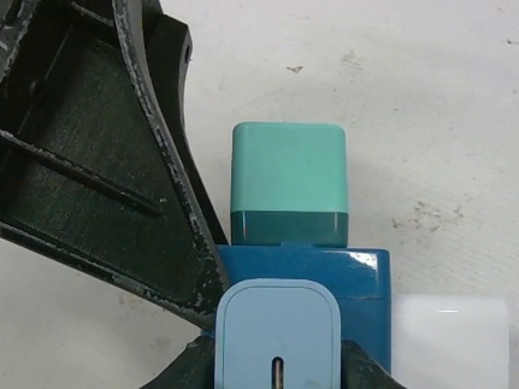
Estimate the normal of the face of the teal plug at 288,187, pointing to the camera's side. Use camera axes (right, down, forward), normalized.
x=0.02, y=-0.28, z=-0.96

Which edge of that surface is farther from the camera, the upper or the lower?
upper

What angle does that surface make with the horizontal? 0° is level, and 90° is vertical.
25°

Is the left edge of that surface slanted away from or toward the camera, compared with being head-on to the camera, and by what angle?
toward by 5°

